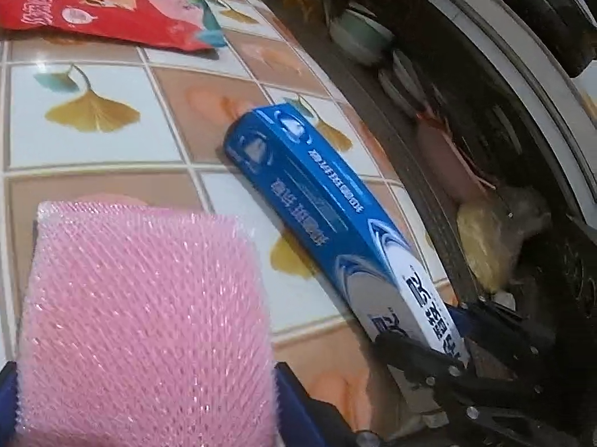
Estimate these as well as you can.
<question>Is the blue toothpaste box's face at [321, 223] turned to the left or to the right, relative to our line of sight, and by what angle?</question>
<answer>left by 21°</answer>
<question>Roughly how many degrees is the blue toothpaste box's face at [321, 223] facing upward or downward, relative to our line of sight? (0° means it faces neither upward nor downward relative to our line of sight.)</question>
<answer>down by 19°</answer>
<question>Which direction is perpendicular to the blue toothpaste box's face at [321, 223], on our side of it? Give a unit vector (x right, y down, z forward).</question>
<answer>[-0.40, 0.30, -0.87]</answer>
